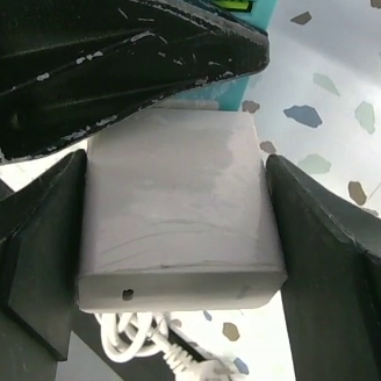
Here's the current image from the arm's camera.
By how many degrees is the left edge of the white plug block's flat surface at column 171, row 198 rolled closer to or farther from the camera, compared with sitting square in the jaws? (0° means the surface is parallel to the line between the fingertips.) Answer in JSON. {"direction": "closer", "degrees": 6}
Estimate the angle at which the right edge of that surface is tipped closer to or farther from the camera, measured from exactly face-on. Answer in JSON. {"direction": "farther", "degrees": 5}
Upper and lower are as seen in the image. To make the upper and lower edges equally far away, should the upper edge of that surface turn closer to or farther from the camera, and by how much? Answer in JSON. {"turn": "closer", "degrees": 32}
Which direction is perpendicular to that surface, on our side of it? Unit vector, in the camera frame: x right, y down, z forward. [0.11, -0.54, -0.83]
